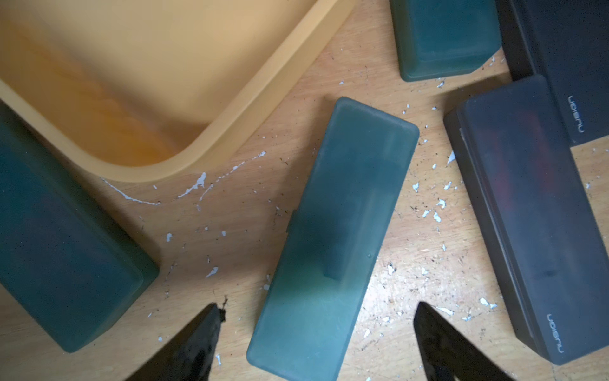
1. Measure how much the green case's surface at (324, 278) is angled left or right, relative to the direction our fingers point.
2° right
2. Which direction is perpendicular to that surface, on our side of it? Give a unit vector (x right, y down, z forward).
[-0.01, -0.08, -1.00]
